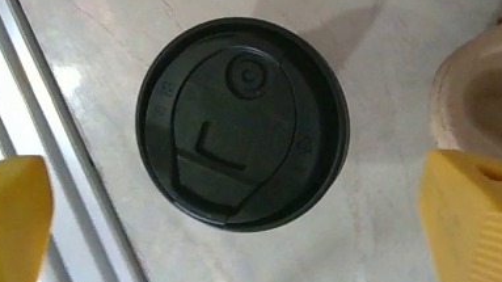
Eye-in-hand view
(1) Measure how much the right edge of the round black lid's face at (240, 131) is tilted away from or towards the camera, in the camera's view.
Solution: towards the camera by 10 deg
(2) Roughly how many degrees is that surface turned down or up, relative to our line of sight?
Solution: down by 7 deg
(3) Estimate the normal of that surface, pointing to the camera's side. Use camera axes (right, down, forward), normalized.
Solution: (-0.16, 0.14, -0.98)
